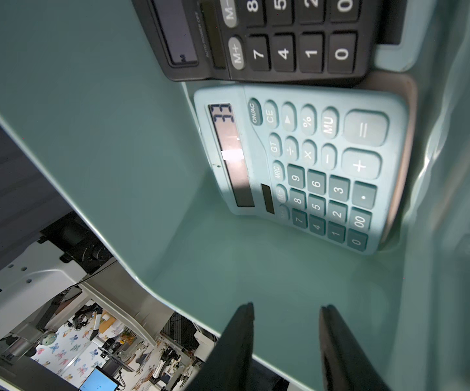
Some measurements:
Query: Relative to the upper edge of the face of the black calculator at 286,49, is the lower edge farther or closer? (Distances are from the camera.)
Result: Farther
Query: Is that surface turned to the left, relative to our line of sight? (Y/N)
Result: Y
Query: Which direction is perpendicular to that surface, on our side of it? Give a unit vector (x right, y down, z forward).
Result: x=-0.55, y=0.61, z=-0.57
